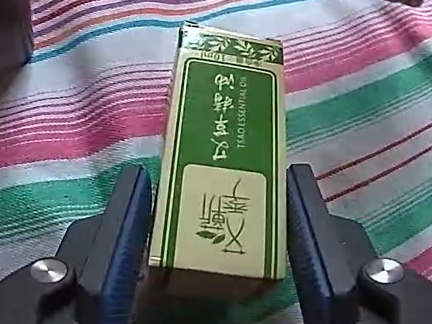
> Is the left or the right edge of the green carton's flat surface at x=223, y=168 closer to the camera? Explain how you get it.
Normal (right, down, forward): [0.18, -0.43, -0.88]
Result: The left edge
